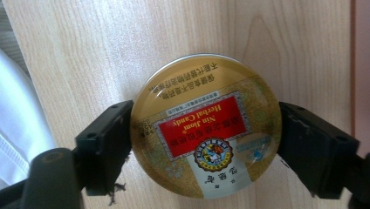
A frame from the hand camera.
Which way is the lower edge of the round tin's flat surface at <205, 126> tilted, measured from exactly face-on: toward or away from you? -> away
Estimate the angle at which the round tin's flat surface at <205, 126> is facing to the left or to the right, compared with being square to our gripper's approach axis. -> left by 1 deg
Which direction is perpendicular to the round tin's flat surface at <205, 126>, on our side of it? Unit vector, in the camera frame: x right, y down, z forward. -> x=-0.02, y=0.20, z=-0.98
